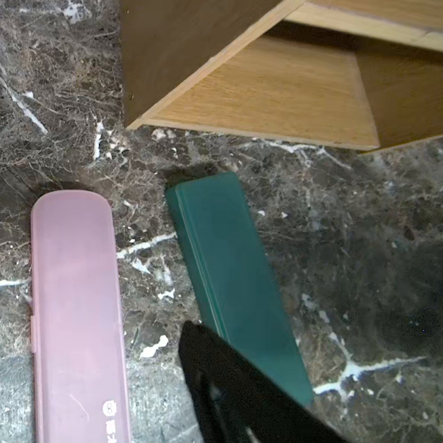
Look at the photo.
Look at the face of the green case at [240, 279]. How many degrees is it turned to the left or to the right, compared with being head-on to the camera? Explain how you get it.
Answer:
Normal (right, down, forward): x=0.62, y=-0.13, z=-0.77
Result: 41 deg to the right
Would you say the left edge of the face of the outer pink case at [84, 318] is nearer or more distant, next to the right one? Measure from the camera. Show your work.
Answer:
Normal (right, down, forward): x=0.64, y=-0.12, z=-0.76
Result: nearer
